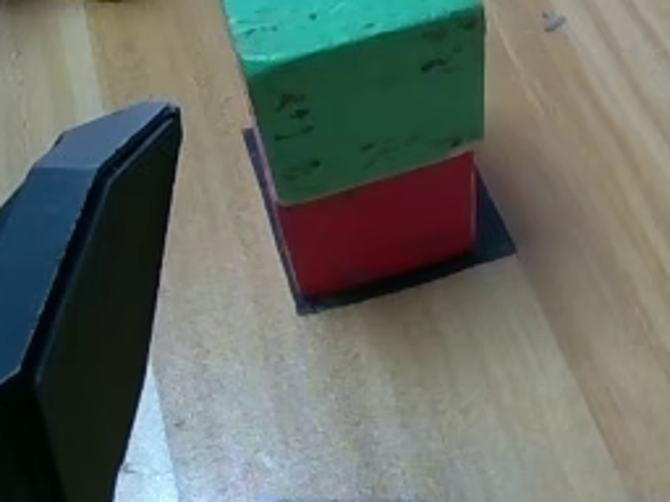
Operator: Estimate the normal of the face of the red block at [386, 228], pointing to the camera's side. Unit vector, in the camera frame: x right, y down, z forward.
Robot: (0.24, 0.82, -0.53)
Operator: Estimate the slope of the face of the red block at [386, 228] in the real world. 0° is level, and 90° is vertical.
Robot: 89°
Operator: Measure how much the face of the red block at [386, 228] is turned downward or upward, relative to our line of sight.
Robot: down by 56°
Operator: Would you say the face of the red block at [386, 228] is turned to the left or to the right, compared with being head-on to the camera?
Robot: right
